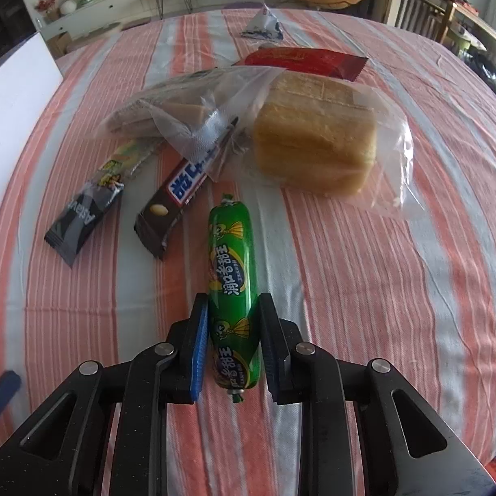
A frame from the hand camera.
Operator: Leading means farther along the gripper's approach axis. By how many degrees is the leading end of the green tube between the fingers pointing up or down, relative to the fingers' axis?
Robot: 57 deg up.
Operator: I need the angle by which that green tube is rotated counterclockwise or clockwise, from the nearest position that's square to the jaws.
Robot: 3 deg counterclockwise.
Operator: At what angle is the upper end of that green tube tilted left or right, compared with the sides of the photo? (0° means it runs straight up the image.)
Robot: 3 deg left.
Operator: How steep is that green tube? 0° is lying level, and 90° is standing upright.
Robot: 5 deg.
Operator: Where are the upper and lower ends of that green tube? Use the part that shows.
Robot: <228, 194> and <238, 402>
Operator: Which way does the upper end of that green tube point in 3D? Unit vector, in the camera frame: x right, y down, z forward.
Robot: x=-0.07, y=-0.96, z=0.27
